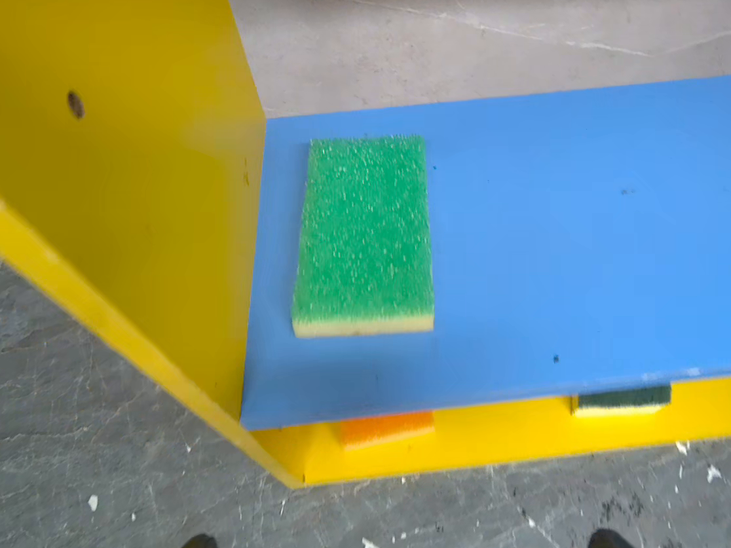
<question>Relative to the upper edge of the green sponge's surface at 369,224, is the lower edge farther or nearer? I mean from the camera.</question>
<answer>nearer</answer>
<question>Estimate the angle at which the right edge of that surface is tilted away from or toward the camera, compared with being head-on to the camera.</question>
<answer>8 degrees toward the camera</answer>
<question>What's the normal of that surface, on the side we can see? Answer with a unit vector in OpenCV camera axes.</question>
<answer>(-0.11, -0.57, -0.82)</answer>
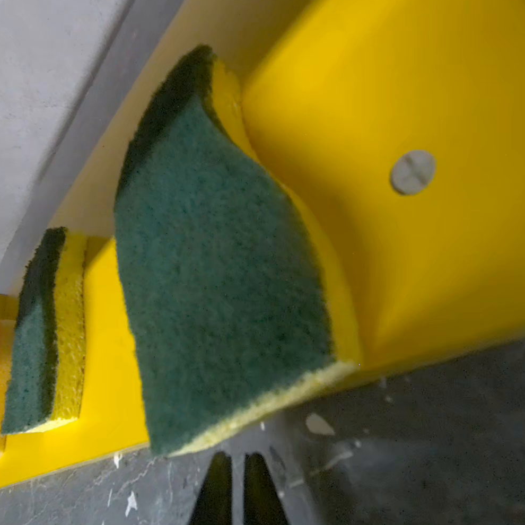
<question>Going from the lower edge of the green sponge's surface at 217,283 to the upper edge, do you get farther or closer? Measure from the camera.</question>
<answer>farther</answer>
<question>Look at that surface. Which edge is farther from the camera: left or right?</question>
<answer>the left edge</answer>
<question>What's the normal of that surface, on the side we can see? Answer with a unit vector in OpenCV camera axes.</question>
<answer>(-0.65, -0.19, -0.74)</answer>
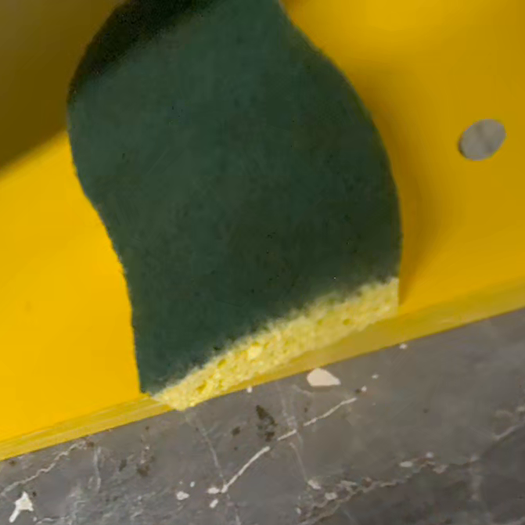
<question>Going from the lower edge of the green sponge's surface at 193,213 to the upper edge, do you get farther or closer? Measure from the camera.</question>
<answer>farther</answer>
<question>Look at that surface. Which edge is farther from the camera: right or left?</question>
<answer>the left edge</answer>
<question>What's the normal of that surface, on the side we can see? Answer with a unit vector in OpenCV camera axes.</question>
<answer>(-0.37, -0.45, -0.82)</answer>
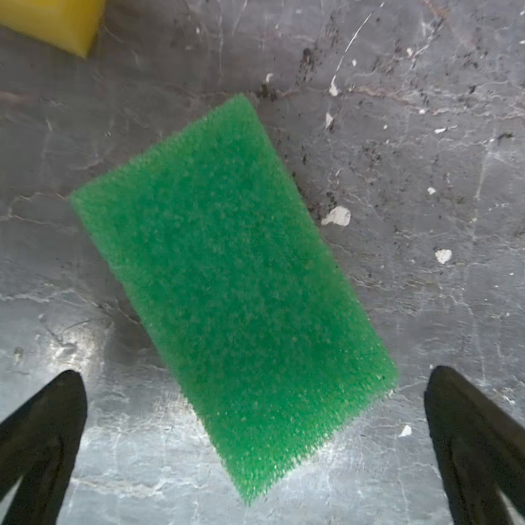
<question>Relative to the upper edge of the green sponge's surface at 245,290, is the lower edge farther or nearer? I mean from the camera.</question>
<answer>farther</answer>
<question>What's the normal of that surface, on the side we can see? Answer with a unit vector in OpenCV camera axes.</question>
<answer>(0.19, 0.14, -0.97)</answer>
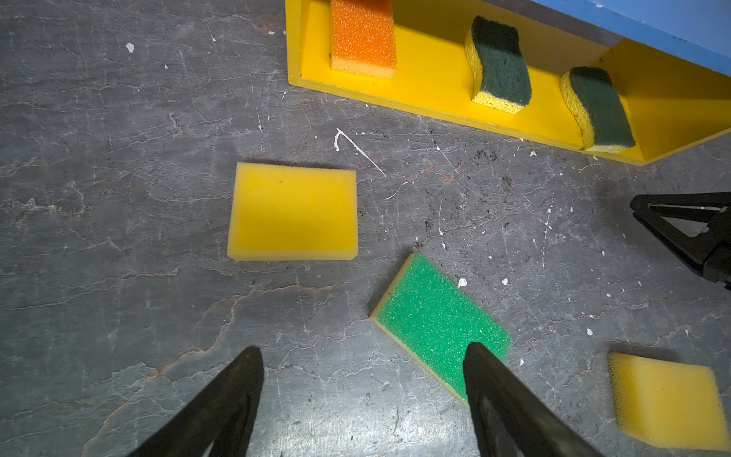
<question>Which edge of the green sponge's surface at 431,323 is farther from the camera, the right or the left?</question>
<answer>the right edge</answer>
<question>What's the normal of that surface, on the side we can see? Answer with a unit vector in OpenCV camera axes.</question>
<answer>(0.23, -0.25, -0.94)</answer>
